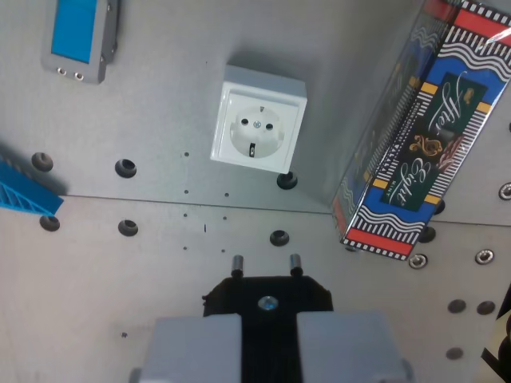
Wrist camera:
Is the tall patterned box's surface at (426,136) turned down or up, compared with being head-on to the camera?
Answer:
Down.
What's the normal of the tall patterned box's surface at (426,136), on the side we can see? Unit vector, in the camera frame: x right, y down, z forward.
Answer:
(0.01, 0.43, -0.90)
